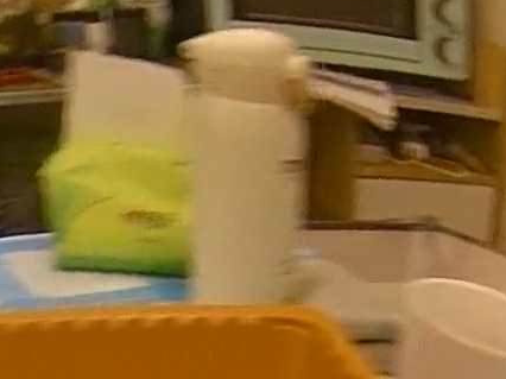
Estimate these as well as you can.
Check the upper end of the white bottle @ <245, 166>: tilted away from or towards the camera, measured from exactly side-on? Towards.
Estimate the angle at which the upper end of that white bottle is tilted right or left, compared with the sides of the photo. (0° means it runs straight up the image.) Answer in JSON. {"direction": "left", "degrees": 2}
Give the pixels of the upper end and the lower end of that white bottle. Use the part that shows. <237, 25> and <245, 309>
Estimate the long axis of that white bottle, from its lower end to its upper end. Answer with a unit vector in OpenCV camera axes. x=0.05, y=-0.97, z=-0.25
